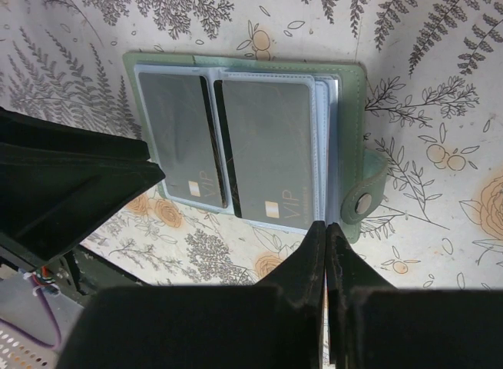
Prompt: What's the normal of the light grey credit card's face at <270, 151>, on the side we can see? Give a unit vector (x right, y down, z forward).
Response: [-0.53, 0.45, -0.72]

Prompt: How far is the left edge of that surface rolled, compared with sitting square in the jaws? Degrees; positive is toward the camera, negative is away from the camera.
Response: -21

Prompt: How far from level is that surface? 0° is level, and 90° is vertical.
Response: 2 deg

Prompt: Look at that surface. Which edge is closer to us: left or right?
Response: right

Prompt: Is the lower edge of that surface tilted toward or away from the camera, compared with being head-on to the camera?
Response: away

